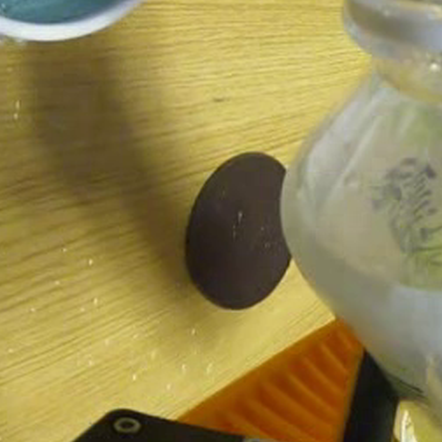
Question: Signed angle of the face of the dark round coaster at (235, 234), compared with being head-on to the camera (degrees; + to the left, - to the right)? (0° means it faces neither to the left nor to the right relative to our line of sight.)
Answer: -52

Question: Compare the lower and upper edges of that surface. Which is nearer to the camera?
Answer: Upper

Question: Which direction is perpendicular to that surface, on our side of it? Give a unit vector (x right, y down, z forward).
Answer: (0.76, 0.20, -0.62)

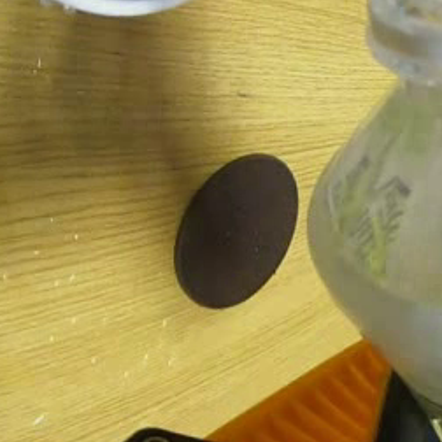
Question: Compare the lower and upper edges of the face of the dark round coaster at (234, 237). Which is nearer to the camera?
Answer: Upper

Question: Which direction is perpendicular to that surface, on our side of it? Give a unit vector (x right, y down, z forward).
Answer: (0.72, 0.37, -0.59)

